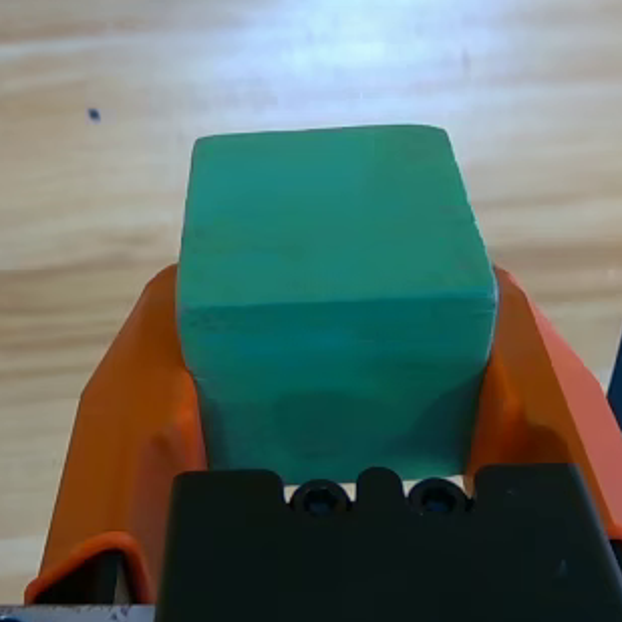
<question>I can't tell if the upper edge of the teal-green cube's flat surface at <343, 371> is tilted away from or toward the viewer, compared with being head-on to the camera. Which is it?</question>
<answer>toward the viewer</answer>
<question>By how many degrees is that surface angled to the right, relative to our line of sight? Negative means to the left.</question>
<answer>7</answer>
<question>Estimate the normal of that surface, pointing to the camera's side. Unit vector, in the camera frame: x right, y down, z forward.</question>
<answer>(0.05, 0.68, -0.73)</answer>
